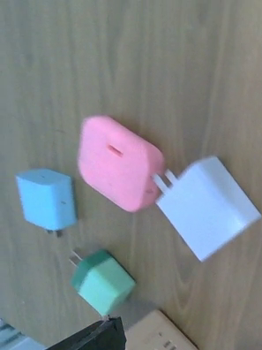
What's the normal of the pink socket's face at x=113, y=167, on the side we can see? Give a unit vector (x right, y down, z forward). [-0.70, 0.21, -0.68]
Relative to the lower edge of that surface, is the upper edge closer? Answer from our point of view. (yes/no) yes
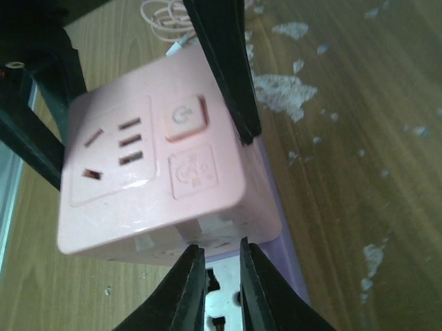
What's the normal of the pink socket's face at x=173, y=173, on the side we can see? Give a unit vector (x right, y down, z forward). [-0.34, -0.37, -0.87]
